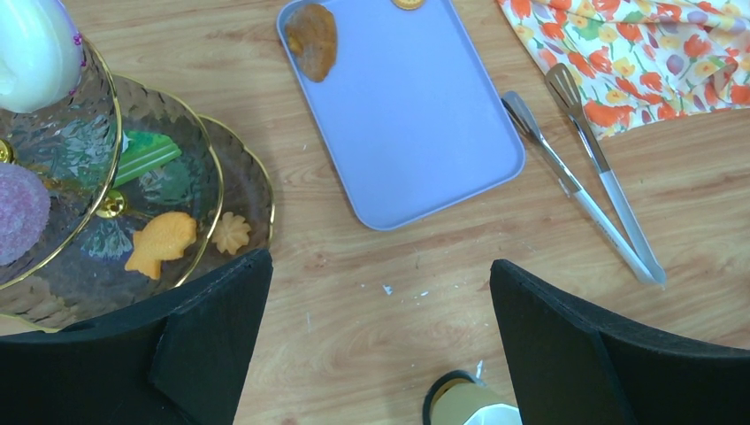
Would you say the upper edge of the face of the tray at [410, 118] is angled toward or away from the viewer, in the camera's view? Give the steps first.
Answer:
Normal (right, down, forward): (0.07, -0.18, -0.98)
Result: Away.
